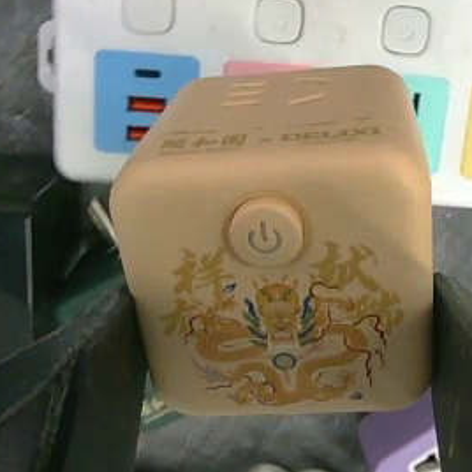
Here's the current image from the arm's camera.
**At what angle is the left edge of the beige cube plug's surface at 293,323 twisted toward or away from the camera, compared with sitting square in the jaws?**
away by 4°

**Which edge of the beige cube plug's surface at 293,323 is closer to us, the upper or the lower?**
upper

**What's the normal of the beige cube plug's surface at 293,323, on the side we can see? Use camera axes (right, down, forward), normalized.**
[-0.16, 0.47, -0.87]

